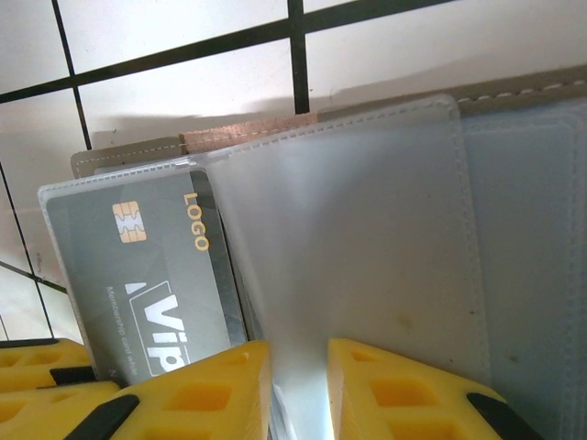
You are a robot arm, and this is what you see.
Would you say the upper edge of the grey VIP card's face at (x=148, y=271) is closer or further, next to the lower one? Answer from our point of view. Closer
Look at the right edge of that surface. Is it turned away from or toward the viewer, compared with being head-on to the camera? Toward
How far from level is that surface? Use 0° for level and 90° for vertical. 22 degrees
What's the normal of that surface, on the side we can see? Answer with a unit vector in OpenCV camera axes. (-0.21, 0.25, -0.94)
